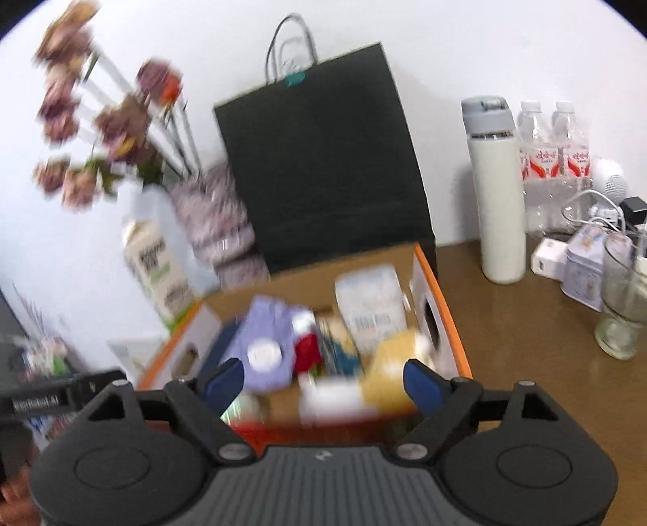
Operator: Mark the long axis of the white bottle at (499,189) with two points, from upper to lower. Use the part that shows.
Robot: (483,96) and (502,283)
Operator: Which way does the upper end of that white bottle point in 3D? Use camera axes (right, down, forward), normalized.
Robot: [-0.30, -0.86, -0.41]
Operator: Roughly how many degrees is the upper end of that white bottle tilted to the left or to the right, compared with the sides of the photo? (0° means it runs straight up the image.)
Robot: 6° to the left
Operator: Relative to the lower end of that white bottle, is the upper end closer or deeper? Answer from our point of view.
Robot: closer
